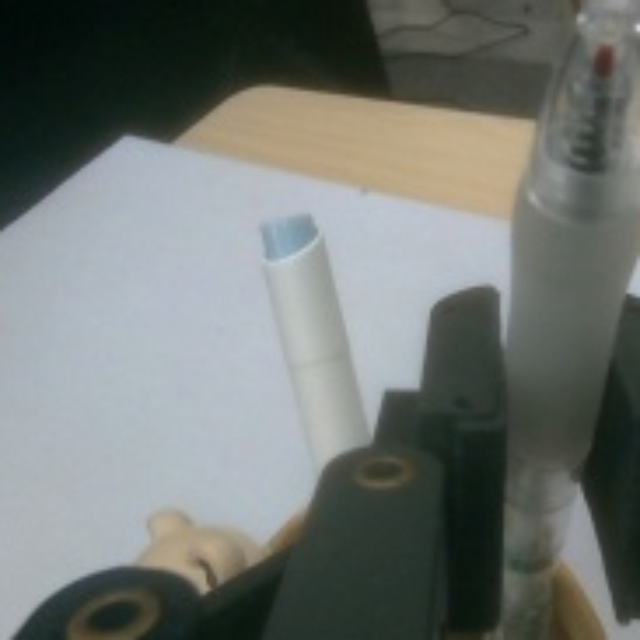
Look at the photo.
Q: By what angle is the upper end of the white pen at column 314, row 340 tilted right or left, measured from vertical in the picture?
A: Left by 13°.
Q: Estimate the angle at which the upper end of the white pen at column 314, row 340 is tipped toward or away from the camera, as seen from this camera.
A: Toward the camera by 8°.
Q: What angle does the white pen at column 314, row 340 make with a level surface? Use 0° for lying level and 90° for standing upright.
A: 53°.
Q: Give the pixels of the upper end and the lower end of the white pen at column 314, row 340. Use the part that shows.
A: column 284, row 216 and column 343, row 464
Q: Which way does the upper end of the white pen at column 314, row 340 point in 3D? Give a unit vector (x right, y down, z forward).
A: [-0.23, -0.97, -0.11]
